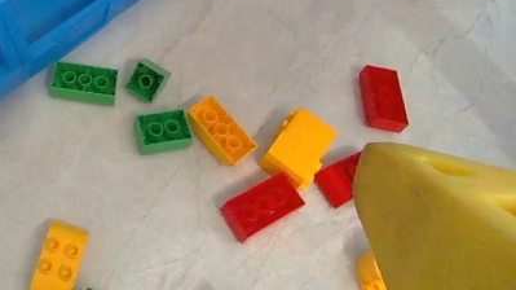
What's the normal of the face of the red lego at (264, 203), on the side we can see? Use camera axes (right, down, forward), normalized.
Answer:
(0.30, -0.27, -0.91)
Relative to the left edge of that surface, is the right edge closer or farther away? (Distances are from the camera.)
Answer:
Farther away.
